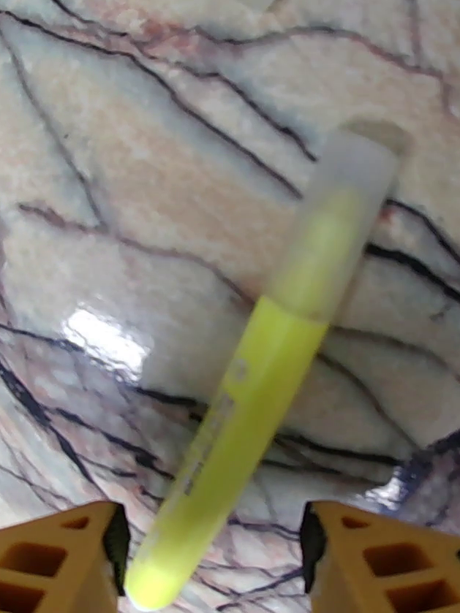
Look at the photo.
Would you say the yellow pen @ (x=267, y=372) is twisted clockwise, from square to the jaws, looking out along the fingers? Yes
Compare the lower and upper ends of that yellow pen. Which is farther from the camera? Lower
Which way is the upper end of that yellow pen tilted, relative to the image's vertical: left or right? Right
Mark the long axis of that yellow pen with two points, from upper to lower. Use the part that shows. (x=375, y=117) and (x=140, y=609)
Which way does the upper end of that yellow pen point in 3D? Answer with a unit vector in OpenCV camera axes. (0.39, -0.90, -0.19)
